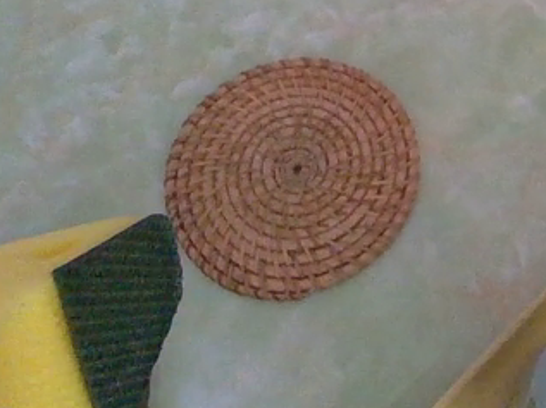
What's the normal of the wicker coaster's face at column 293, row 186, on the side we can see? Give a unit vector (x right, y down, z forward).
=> (-0.16, -0.30, -0.94)
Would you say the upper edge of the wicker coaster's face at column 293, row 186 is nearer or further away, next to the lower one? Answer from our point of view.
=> further away
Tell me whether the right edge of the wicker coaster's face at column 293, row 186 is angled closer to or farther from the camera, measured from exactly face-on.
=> closer
